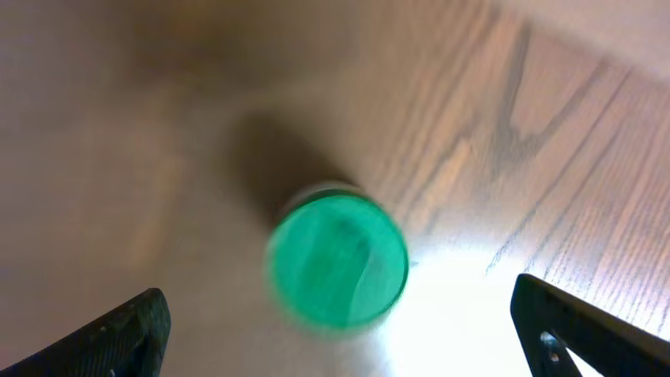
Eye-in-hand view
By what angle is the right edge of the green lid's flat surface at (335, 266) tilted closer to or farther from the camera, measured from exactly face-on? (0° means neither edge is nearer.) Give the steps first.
Normal (right, down, forward): x=0.01, y=0.09, z=-1.00
Result: farther by 1 deg

